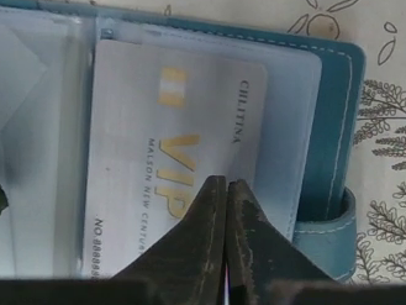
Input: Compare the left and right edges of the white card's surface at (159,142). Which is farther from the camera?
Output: the left edge
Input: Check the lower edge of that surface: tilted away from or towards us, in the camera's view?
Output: away from us
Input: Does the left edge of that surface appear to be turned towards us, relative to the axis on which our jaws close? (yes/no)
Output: no
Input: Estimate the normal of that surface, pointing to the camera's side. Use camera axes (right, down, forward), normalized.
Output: x=-0.32, y=0.21, z=-0.92
